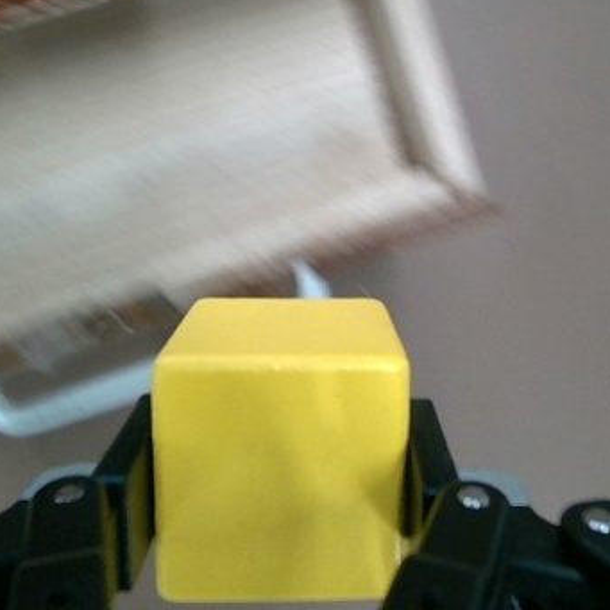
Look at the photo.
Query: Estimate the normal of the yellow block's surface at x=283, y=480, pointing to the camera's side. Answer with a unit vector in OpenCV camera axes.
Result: [0.02, 0.20, -0.98]
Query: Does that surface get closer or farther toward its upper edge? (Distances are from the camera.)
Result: closer
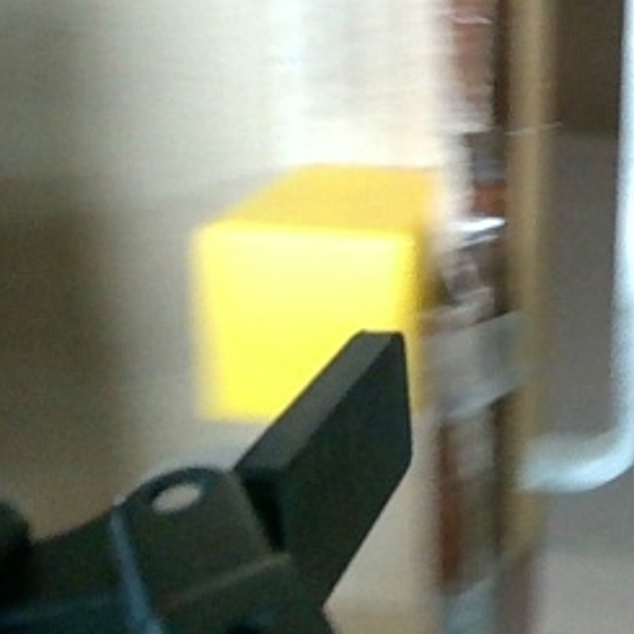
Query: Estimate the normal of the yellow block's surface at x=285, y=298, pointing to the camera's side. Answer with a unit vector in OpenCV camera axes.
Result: [-0.43, 0.39, -0.82]
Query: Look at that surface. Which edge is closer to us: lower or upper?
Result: upper
